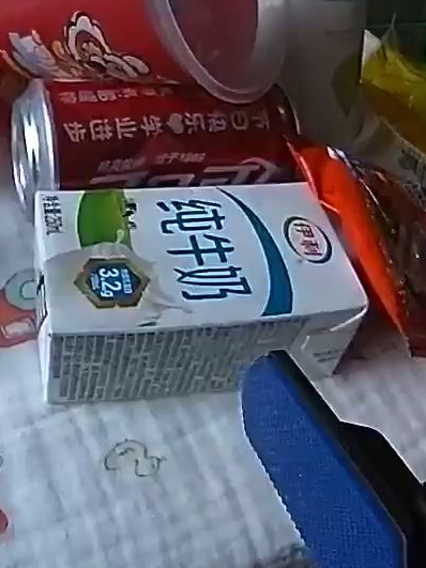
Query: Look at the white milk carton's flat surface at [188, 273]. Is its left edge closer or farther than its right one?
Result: Closer
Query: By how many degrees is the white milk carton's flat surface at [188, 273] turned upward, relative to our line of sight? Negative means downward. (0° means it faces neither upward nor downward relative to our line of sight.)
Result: 44
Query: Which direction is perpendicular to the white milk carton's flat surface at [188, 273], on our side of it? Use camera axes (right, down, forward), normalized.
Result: [0.21, -0.67, -0.72]
